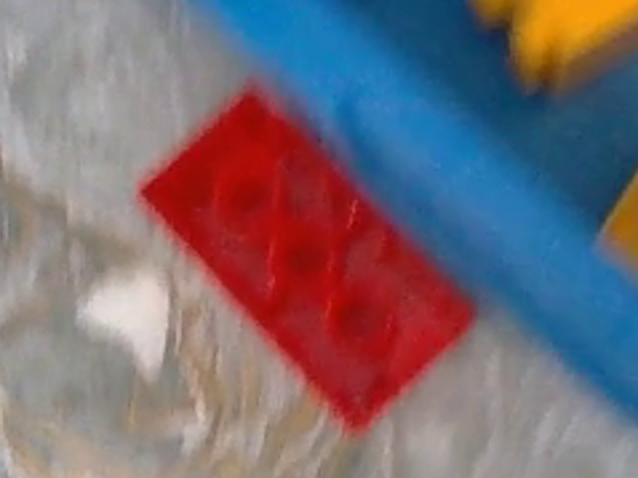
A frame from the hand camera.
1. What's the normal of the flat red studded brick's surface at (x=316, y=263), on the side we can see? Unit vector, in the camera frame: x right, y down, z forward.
[-0.10, -0.16, -0.98]
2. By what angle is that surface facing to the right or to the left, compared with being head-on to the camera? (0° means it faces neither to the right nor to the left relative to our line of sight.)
6° left.
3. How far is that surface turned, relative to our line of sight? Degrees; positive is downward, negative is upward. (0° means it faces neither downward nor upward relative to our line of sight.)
-8
